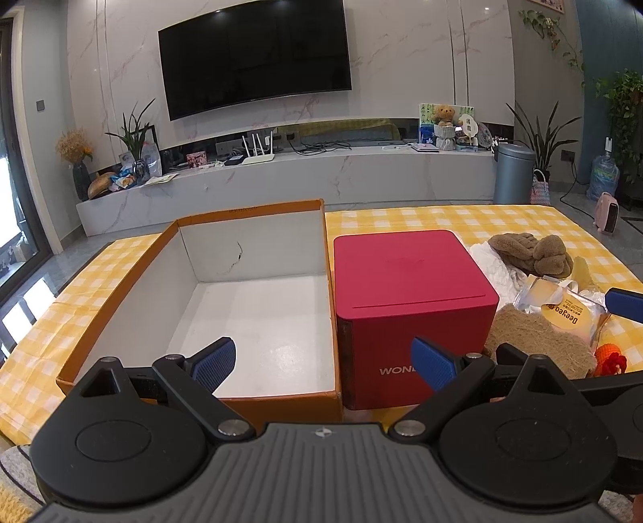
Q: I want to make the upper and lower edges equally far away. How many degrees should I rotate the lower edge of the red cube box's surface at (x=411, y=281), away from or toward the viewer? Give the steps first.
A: Normal (right, down, forward): [-0.08, -0.84, -0.53]
Result: Turn it 54° away from the viewer.
